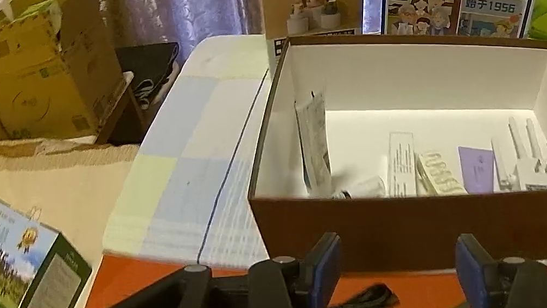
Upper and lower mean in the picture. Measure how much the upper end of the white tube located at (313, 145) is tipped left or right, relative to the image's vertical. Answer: Left by 6 degrees.
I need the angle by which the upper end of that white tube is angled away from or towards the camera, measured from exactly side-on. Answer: Towards the camera by 41 degrees.
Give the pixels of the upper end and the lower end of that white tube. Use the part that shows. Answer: (308, 91) and (319, 199)
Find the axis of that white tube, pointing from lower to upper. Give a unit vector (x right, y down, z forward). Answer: (-0.15, -0.75, -0.65)
